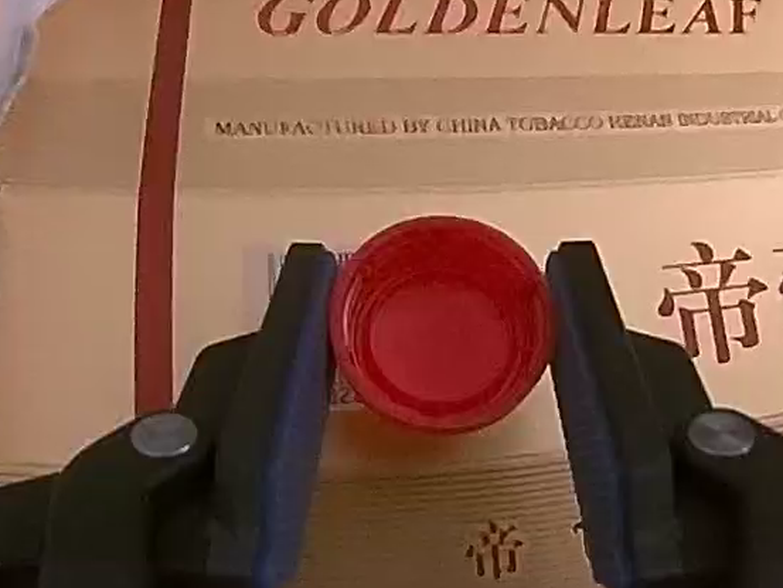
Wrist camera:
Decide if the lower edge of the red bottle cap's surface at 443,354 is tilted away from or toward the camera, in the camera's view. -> toward
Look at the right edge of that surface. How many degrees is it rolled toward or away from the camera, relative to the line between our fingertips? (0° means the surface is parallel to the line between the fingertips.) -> 0°
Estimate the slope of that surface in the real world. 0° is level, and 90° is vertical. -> 8°
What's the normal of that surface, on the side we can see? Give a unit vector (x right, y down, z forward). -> (-0.04, -0.24, -0.97)
